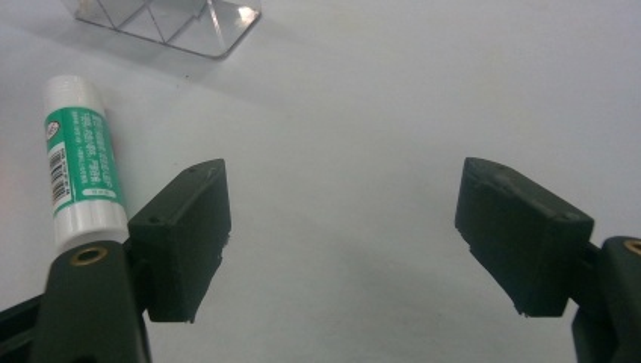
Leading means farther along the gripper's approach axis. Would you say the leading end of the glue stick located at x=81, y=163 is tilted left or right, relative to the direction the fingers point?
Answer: left
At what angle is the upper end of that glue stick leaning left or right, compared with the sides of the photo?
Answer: left by 5 degrees
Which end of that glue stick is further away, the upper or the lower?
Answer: upper
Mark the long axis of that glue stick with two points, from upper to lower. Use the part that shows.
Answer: x=74, y=76 and x=89, y=247
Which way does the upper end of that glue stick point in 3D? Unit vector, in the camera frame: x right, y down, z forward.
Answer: [-0.42, -0.77, 0.48]
